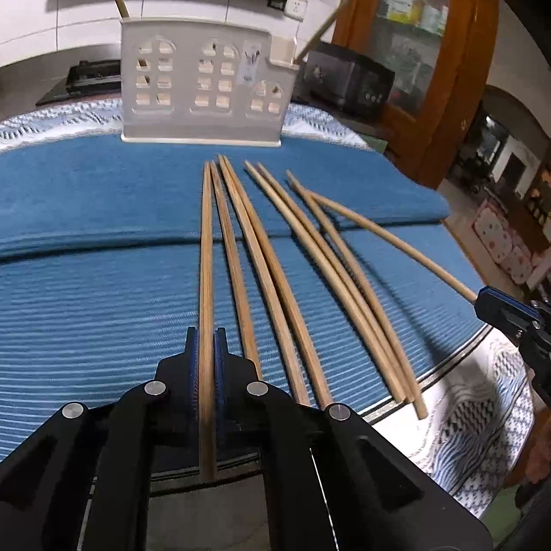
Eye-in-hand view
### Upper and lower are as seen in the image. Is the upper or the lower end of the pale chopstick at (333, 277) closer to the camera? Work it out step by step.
Ends: upper (245, 163); lower (402, 402)
Axis, lower to upper (right, down, forward): (-0.47, -0.79, 0.39)
Result: Lower.

